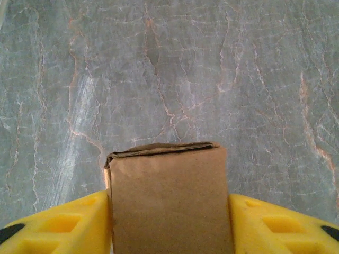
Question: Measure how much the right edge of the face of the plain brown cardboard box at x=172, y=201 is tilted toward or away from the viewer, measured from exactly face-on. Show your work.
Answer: Normal (right, down, forward): x=0.05, y=-0.03, z=-1.00
Result: Away by 4°

